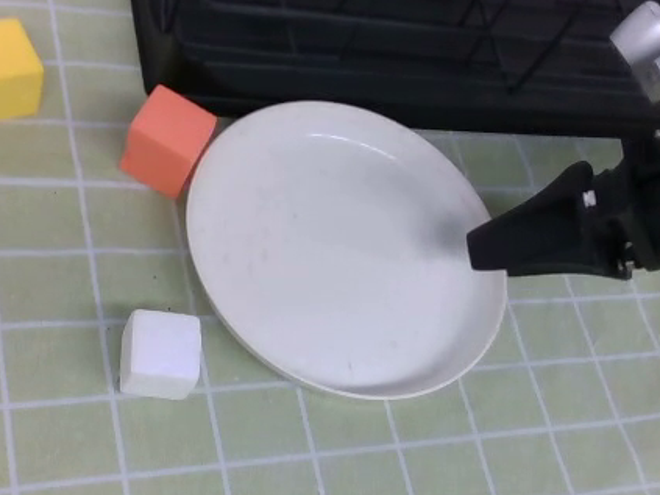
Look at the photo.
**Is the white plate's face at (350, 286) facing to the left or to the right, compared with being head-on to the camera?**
Right

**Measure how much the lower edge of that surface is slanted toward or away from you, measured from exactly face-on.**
34 degrees toward

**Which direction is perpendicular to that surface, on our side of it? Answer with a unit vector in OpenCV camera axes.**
[0.33, -0.56, -0.76]

